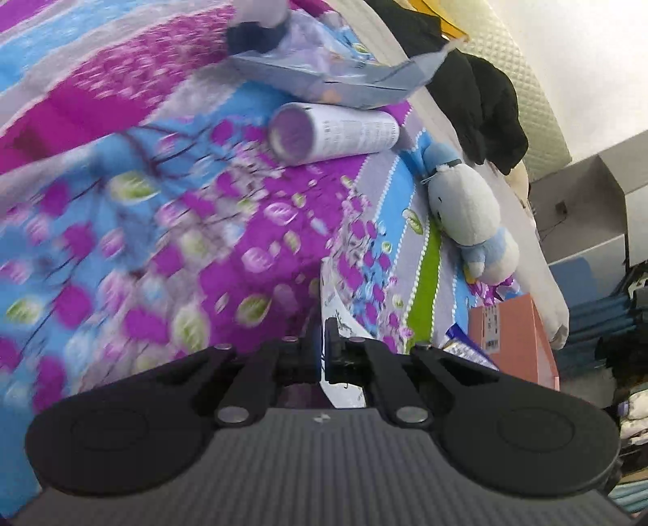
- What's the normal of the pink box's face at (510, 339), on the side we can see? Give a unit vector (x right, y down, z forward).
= [-0.64, -0.68, -0.37]
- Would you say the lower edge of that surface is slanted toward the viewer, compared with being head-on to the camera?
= Yes
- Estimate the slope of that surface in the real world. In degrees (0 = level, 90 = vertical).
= 90°
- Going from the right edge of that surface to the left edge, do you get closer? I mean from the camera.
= No
